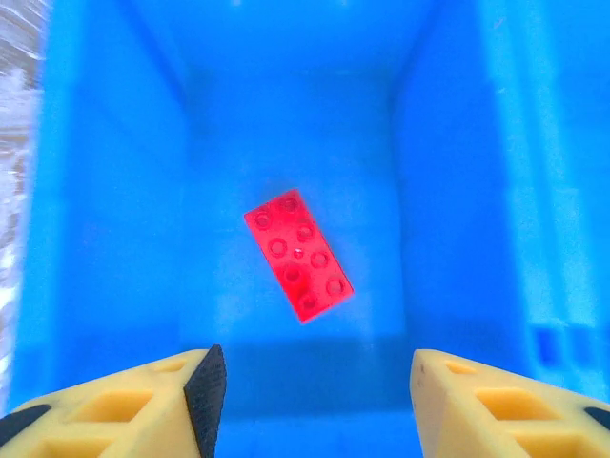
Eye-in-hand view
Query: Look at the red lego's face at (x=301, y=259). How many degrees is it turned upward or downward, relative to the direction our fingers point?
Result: 36° upward
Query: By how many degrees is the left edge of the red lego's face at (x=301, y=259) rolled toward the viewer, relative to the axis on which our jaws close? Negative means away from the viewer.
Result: 2
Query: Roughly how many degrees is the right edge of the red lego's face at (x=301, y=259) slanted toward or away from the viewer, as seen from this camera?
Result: 0°
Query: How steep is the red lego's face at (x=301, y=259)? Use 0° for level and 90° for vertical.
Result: 0°
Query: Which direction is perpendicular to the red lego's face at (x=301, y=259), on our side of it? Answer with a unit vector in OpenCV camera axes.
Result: x=0.00, y=-0.18, z=-0.98
